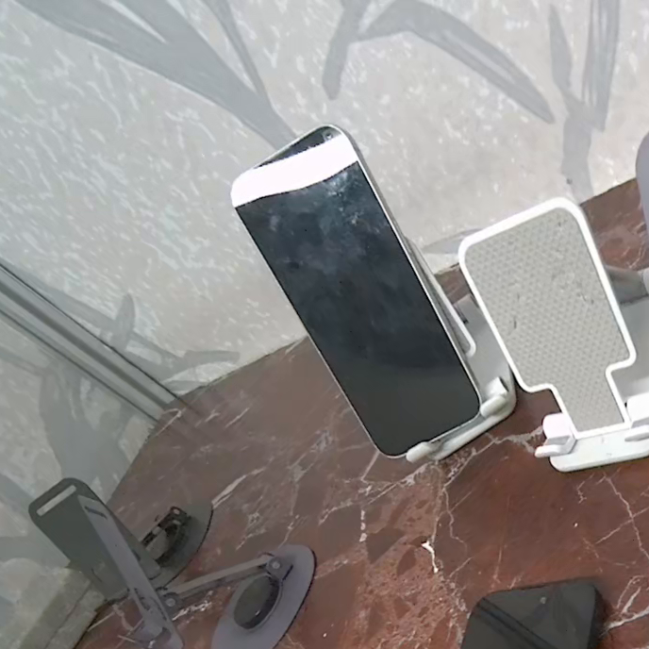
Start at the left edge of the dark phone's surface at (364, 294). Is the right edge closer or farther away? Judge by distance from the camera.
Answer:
Closer
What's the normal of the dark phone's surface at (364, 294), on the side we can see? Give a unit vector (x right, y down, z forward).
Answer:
x=-0.44, y=0.13, z=-0.89
